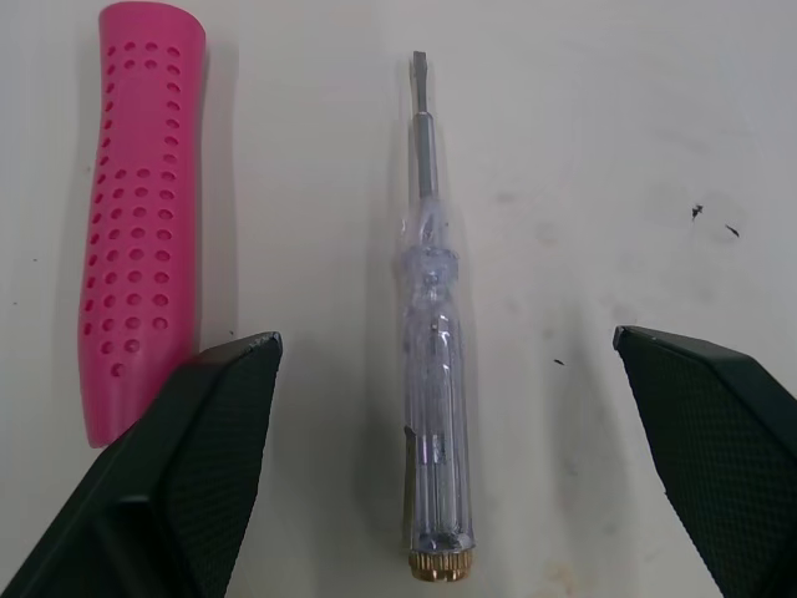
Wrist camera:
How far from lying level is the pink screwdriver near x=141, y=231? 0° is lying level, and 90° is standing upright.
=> 2°
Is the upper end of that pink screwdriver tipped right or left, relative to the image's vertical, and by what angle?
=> 5° right
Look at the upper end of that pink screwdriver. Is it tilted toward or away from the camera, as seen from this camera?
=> Away from the camera
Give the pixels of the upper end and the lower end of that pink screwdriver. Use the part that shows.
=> x=162, y=3 and x=123, y=445
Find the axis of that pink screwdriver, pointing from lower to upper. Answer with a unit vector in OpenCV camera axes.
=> (-0.10, -0.93, 0.34)
